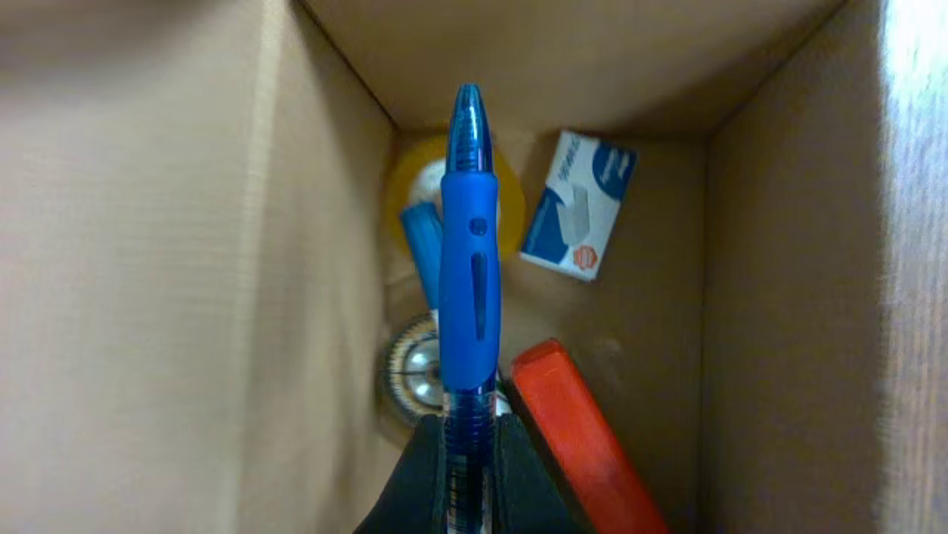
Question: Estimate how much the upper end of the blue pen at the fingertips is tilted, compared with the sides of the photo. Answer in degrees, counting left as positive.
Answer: 0

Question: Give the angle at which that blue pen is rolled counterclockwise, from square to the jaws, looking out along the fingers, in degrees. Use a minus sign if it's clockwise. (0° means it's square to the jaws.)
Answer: 1

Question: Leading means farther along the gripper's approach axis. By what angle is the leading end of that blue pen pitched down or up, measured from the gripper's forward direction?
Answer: Up by 62 deg.

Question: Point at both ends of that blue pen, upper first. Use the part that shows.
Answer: (x=469, y=85) and (x=470, y=531)

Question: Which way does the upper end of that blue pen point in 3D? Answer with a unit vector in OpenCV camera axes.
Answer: [0.00, -1.00, 0.03]

